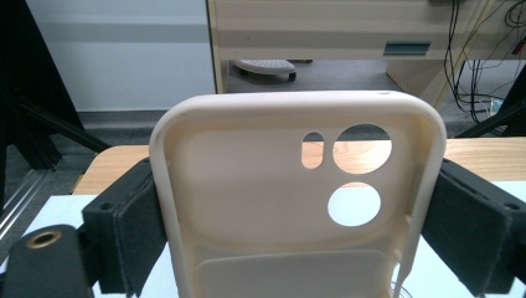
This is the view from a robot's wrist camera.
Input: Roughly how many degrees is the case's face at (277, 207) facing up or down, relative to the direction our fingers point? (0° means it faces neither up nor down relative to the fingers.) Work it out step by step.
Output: Normal (right, down, forward): x=0.06, y=0.40, z=-0.91
Fingers: x=0.00, y=-0.30, z=0.95
Result: down by 6°
